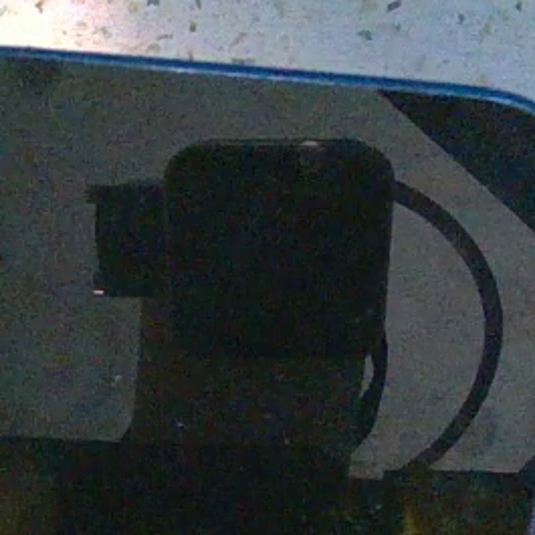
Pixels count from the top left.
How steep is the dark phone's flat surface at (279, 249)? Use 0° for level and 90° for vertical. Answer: 9°
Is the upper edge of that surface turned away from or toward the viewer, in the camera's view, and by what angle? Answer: 0°
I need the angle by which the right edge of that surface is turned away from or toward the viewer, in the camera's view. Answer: 3° away
